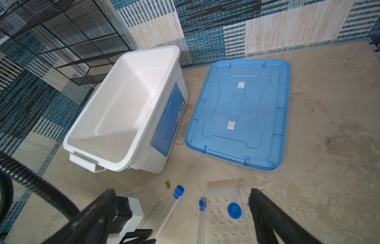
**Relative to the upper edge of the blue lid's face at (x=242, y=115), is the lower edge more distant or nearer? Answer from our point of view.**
Nearer

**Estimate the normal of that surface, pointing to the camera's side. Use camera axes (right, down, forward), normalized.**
(-0.31, -0.48, -0.82)

